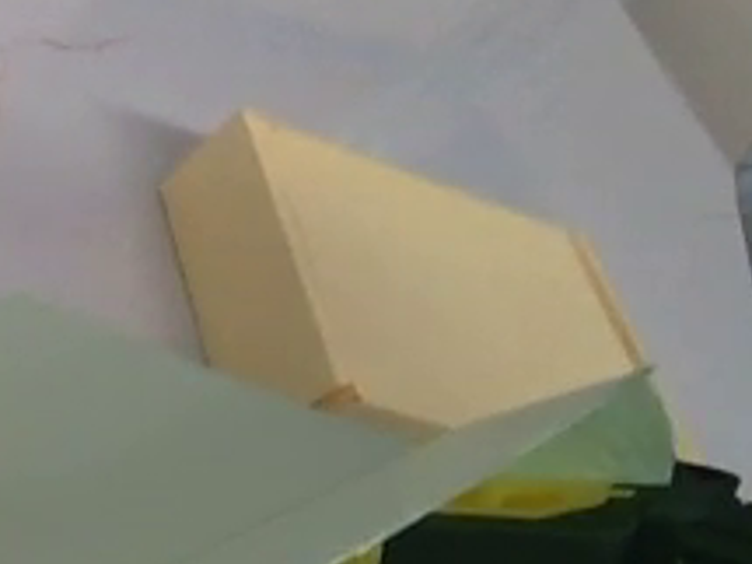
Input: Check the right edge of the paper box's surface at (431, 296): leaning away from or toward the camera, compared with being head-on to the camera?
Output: Away.
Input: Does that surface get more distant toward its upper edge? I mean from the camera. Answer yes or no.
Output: Yes.
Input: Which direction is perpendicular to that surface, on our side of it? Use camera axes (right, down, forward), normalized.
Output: x=0.70, y=-0.54, z=-0.46
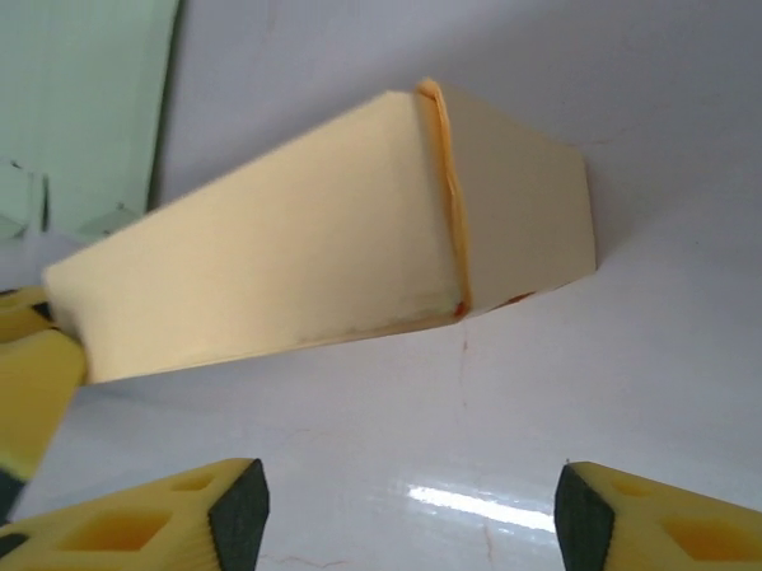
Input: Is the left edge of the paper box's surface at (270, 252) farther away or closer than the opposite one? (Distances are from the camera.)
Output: Farther away.
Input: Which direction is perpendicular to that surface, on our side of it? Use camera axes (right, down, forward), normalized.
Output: x=-0.58, y=0.10, z=-0.81
